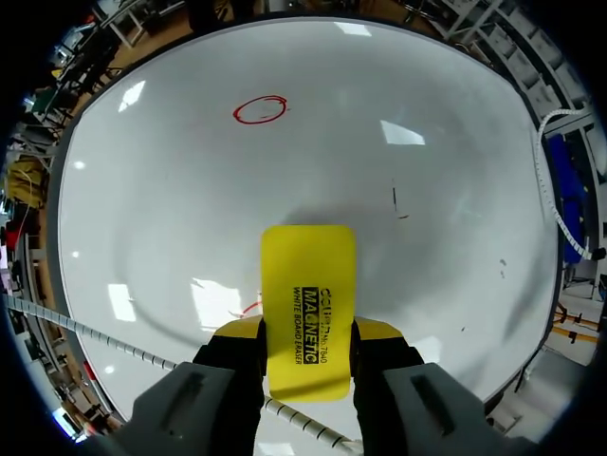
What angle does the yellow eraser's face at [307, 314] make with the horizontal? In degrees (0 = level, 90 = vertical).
5 degrees.
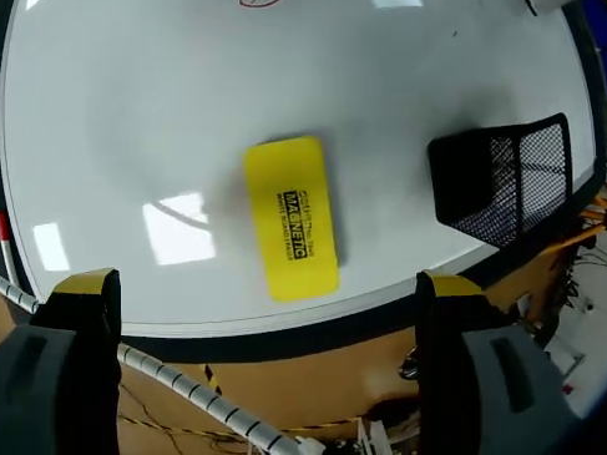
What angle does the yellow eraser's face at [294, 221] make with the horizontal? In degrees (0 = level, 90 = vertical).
2 degrees.
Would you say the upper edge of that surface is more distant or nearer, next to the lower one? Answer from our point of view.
Nearer.
